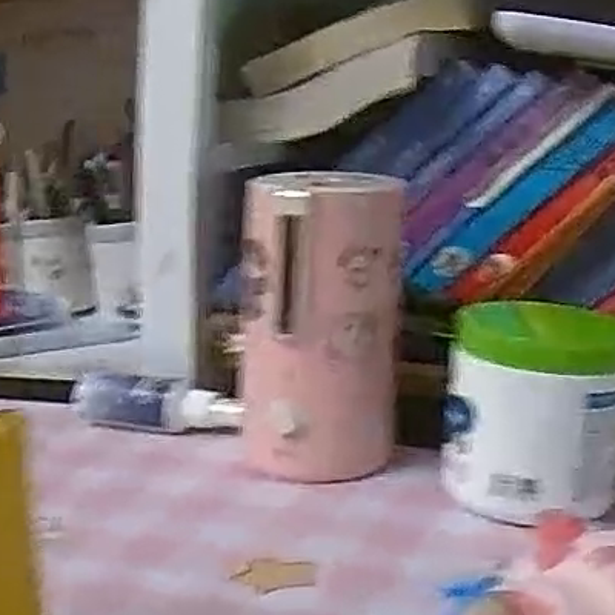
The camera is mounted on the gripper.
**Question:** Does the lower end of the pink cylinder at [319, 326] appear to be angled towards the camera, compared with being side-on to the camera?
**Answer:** No

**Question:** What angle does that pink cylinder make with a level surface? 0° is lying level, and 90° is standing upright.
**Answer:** 88°

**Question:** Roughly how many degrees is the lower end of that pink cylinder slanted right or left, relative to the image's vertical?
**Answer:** 0°

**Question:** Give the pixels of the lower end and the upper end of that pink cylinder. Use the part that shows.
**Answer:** [320, 482] and [322, 172]

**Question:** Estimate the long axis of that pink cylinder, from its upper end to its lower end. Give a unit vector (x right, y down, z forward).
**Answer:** x=0.02, y=0.97, z=0.23

